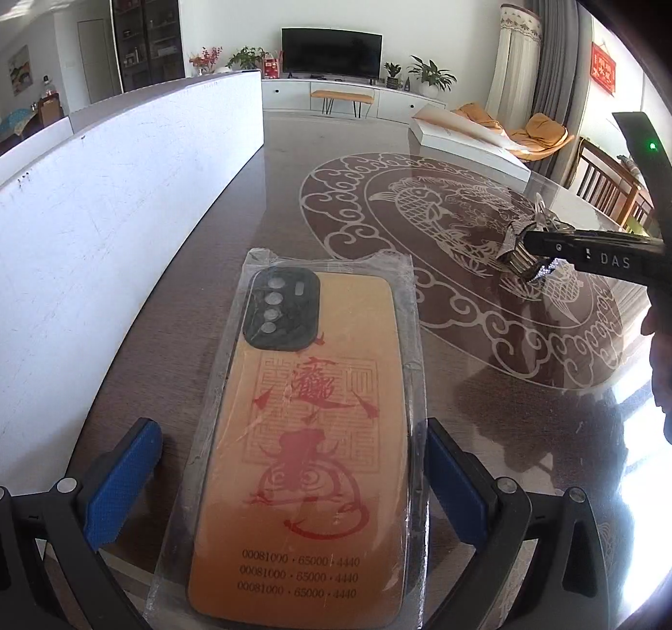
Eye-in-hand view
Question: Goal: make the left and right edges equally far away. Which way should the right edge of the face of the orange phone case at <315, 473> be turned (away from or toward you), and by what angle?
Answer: turn it toward me by 3 degrees

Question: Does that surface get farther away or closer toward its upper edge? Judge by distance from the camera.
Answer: farther away

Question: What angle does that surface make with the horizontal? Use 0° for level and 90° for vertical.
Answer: 4 degrees

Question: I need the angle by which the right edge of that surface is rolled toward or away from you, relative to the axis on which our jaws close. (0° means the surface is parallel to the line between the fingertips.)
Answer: toward by 3 degrees

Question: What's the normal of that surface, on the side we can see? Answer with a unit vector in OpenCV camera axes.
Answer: (0.09, -0.69, -0.72)

